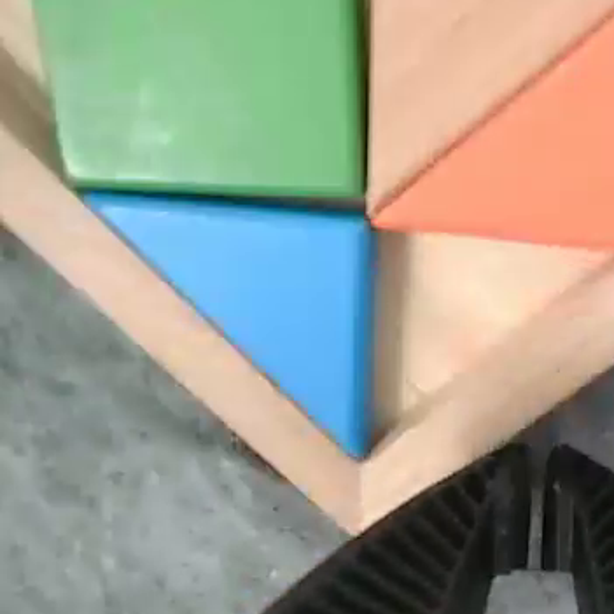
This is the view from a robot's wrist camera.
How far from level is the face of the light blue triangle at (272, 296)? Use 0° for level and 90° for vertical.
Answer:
3 degrees
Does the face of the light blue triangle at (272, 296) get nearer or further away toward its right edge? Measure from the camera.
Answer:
nearer
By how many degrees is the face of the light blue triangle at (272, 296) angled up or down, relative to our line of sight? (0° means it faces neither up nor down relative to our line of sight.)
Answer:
down by 19 degrees
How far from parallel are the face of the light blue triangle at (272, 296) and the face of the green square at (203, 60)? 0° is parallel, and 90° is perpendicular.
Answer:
3 degrees
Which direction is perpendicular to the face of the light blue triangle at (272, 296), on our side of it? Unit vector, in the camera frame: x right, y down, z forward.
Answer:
x=-0.28, y=0.33, z=-0.90
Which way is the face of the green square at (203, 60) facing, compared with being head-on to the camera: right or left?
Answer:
left
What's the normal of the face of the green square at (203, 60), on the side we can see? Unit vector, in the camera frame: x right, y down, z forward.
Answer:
x=-0.27, y=0.28, z=-0.92
